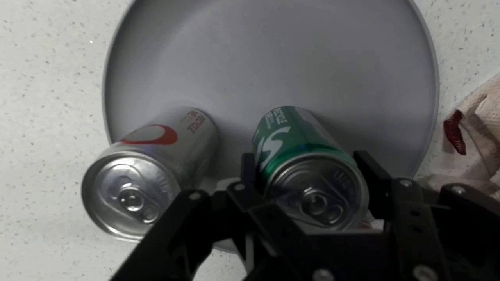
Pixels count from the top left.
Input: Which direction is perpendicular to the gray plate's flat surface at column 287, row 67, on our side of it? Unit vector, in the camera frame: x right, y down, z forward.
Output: x=-0.02, y=0.32, z=-0.95
